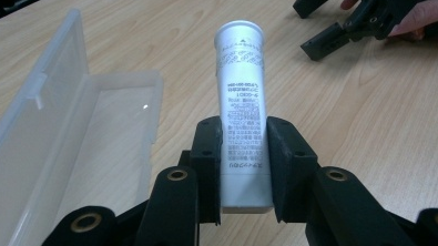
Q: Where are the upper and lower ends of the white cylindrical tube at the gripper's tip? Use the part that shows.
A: (237, 21) and (249, 212)
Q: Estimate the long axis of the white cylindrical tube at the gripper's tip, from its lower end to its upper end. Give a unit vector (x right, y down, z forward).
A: (-0.02, -0.93, 0.37)
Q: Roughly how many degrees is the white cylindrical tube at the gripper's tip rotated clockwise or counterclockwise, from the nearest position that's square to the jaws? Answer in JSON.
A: {"direction": "CCW", "degrees": 2}
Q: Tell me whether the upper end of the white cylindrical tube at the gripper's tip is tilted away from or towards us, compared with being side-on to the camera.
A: away
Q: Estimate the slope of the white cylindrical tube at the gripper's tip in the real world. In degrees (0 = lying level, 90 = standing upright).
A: 15 degrees
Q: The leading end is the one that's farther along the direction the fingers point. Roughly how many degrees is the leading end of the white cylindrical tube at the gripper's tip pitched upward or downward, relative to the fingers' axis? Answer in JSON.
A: {"direction": "up", "degrees": 52}
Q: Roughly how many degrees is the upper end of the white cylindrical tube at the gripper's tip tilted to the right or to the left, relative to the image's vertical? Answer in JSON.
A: {"direction": "left", "degrees": 4}
